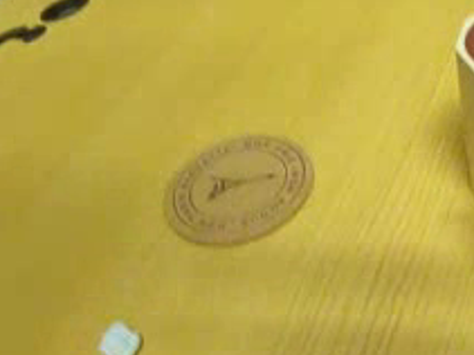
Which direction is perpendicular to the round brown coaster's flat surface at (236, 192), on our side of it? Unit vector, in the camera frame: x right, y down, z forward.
(-0.31, -0.71, -0.62)

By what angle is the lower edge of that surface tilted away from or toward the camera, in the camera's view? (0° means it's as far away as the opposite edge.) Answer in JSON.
{"direction": "toward", "degrees": 48}

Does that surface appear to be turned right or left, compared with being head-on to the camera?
Left

